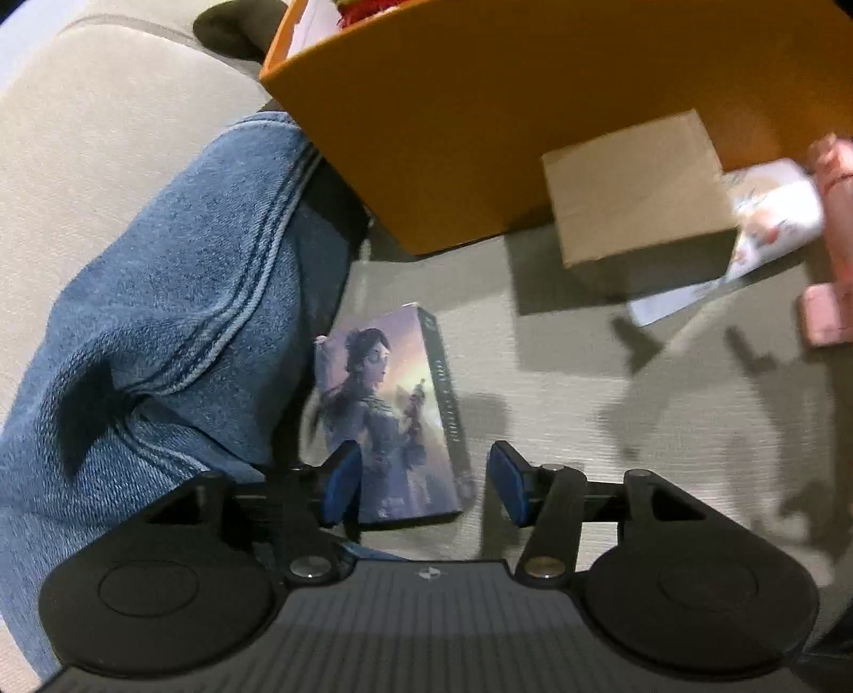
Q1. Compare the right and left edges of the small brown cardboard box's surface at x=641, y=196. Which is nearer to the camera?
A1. The right edge

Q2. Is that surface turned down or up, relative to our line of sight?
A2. Up

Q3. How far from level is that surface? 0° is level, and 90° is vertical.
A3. 18°

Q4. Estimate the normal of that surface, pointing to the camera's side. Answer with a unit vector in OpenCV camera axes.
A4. [-0.65, -0.14, -0.75]

